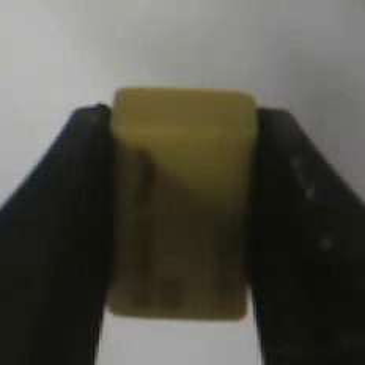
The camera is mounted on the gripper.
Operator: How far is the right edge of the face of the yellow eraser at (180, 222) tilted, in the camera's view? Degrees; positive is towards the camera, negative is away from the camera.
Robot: -3
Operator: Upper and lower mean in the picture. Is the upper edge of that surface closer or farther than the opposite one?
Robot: Closer.
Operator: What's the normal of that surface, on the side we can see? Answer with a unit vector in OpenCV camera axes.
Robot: [0.04, 0.58, -0.82]
